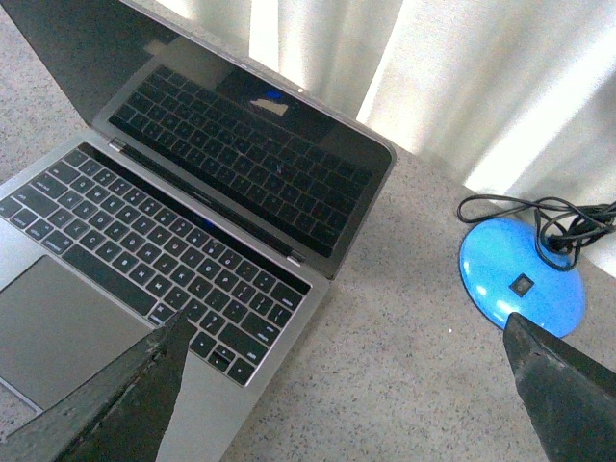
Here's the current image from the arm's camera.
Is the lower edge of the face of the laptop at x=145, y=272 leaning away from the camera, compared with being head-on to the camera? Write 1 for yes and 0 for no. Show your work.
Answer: Normal (right, down, forward): (0.16, -0.51, -0.85)
Result: 0
